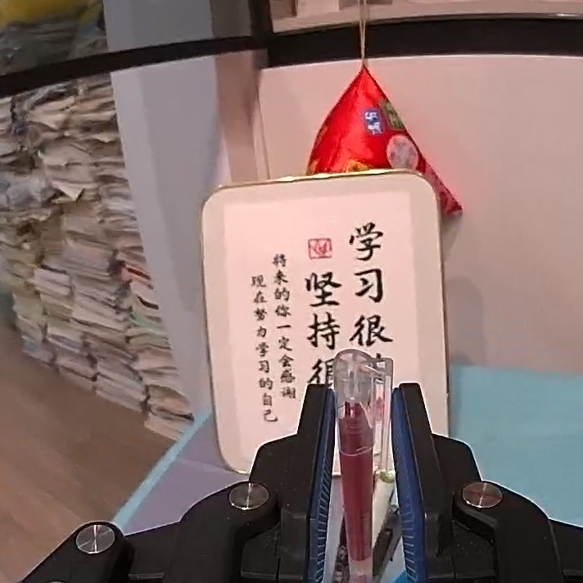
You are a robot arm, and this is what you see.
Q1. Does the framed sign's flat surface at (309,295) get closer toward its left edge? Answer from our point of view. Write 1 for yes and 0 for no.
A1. 0

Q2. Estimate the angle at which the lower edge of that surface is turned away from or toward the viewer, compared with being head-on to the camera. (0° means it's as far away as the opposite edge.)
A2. 3 deg away

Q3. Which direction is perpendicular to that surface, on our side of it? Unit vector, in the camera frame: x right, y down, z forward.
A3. x=-0.20, y=0.04, z=-0.98

